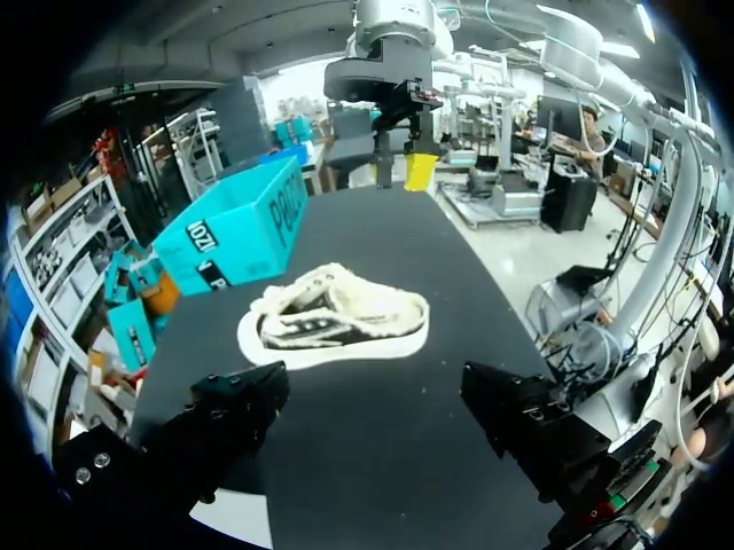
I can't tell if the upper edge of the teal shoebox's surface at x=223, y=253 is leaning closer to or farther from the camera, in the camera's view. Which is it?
Closer to the camera.

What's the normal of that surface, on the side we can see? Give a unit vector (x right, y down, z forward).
x=0.10, y=0.64, z=-0.77

